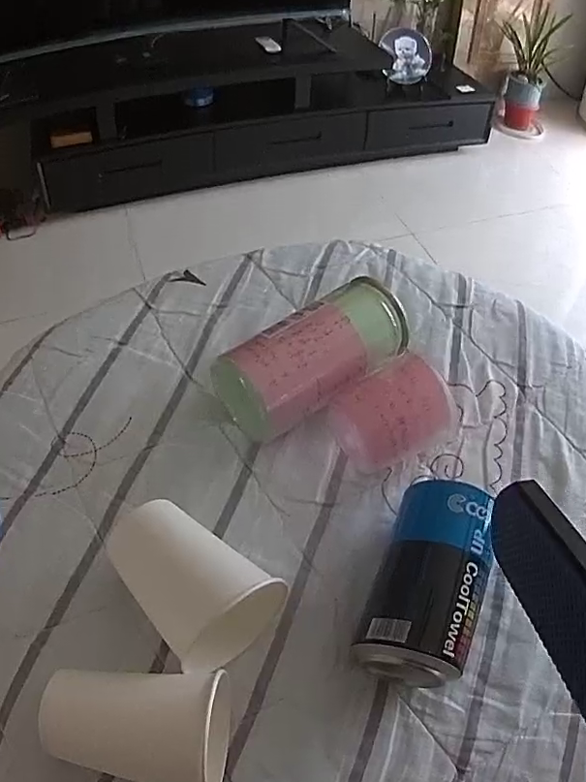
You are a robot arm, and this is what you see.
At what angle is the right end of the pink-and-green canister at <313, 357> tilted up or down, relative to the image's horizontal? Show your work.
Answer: Ends: right <398, 301>; left <227, 413>
Result: up by 33°
